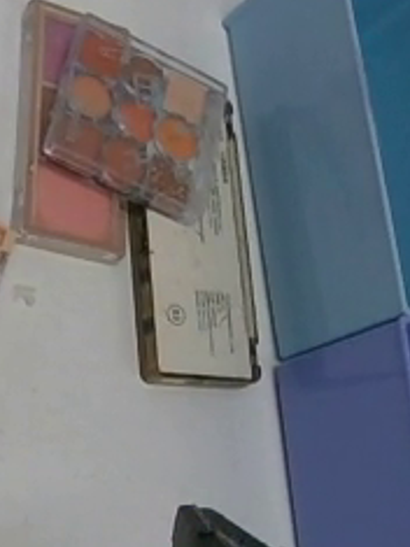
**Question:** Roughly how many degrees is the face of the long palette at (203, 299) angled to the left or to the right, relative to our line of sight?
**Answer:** To the right by 38 deg

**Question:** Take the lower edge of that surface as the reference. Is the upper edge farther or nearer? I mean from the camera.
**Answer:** Farther

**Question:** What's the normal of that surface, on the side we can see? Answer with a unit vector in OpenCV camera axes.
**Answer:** [0.58, -0.32, -0.75]

